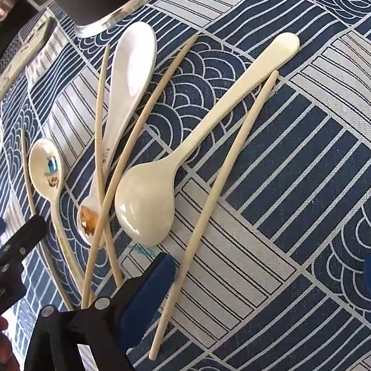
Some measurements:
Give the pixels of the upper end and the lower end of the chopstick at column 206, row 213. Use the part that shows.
column 276, row 70 and column 151, row 359
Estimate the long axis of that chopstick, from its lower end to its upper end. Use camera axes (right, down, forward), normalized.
(0.41, -0.91, -0.05)
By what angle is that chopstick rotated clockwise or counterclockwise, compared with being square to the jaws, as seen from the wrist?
CW by 25 degrees
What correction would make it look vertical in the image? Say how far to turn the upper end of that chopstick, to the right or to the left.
Turn it left by 23 degrees
